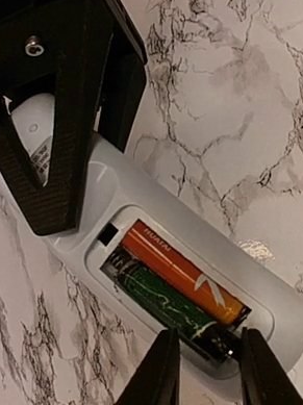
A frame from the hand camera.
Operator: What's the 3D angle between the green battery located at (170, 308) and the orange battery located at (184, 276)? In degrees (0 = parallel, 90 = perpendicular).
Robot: 2 degrees
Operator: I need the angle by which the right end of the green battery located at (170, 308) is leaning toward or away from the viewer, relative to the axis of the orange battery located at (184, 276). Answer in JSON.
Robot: {"direction": "toward", "degrees": 2}
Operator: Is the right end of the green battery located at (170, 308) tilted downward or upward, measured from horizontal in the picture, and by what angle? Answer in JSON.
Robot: {"direction": "down", "degrees": 38}
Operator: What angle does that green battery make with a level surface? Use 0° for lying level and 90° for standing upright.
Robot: 11 degrees
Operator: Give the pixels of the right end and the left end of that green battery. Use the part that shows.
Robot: (235, 356) and (109, 257)
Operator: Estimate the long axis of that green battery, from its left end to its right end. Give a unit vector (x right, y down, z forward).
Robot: x=0.75, y=0.57, z=-0.34
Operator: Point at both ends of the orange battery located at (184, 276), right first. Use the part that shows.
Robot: (243, 320) and (128, 231)
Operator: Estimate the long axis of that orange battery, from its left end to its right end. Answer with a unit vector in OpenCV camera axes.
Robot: x=0.75, y=0.59, z=-0.30
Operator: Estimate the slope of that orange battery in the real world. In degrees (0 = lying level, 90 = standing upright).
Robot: 13 degrees
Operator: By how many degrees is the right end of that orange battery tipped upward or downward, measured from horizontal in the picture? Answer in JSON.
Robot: {"direction": "down", "degrees": 38}
